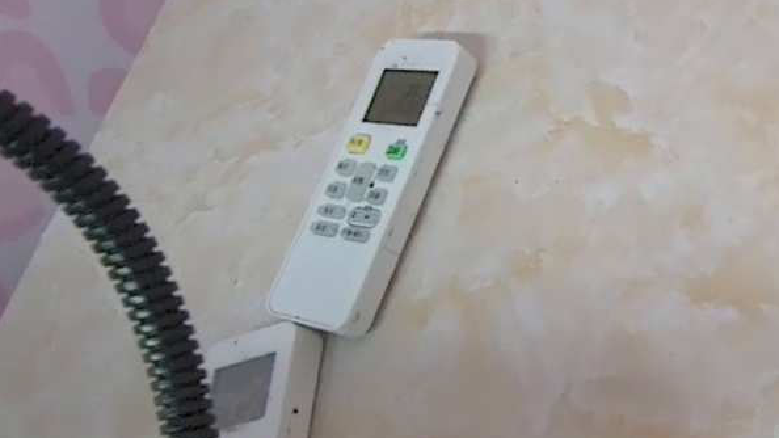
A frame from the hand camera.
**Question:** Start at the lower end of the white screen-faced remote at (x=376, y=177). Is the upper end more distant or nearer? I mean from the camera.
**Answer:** More distant

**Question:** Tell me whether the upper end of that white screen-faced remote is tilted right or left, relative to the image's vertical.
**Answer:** Right

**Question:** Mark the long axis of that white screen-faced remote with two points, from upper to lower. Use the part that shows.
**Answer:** (x=440, y=34) and (x=309, y=327)

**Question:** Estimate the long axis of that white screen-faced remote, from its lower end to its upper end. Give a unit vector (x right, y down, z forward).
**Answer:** (0.38, -0.91, 0.16)

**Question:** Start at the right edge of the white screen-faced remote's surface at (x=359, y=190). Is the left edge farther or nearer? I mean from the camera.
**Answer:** Farther

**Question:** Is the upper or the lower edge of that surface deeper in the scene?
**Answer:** Upper

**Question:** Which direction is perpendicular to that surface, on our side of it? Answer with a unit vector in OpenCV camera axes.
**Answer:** (-0.69, -0.39, -0.61)

